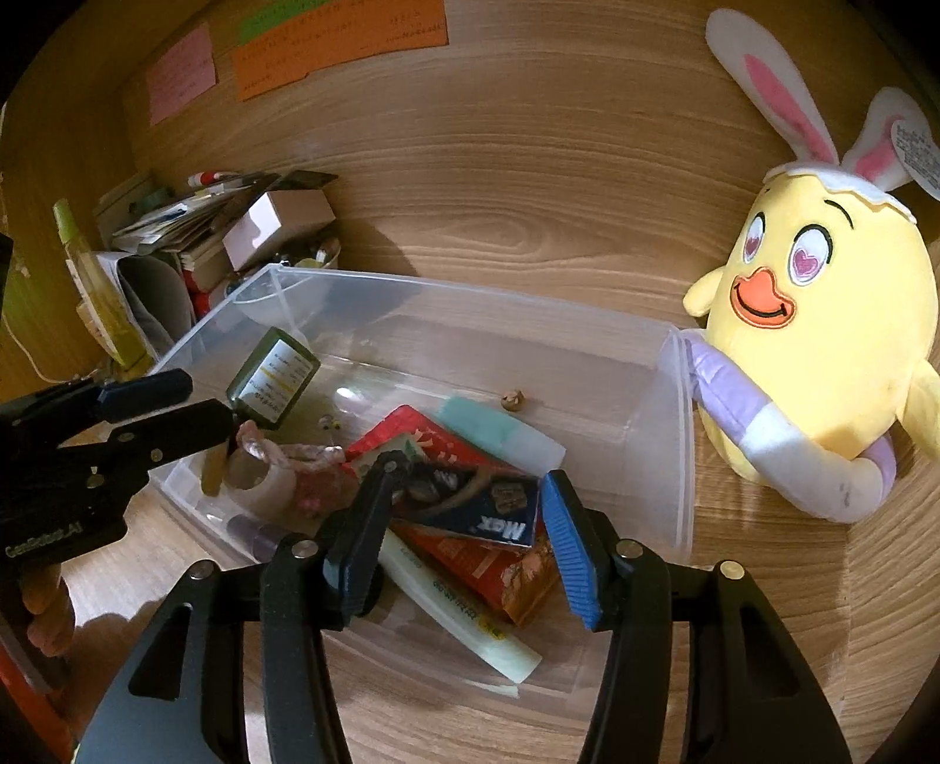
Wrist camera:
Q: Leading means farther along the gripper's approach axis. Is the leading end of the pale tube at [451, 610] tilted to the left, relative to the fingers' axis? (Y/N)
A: Y
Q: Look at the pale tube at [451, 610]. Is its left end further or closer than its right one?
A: Further.
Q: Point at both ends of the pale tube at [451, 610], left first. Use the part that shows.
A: [376, 539] and [531, 672]
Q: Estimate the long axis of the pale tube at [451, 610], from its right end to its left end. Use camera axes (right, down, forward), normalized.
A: x=-0.74, y=-0.45, z=0.49
